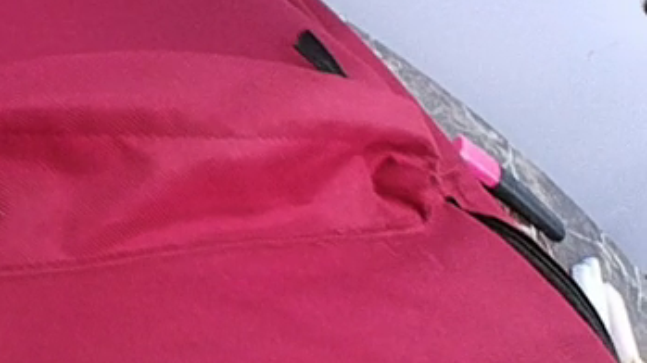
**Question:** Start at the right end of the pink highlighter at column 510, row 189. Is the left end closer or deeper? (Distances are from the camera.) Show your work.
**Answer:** Ends: left column 454, row 143; right column 563, row 239
Axis, right to left (right, down, forward): [-0.82, -0.50, -0.29]
Result: closer

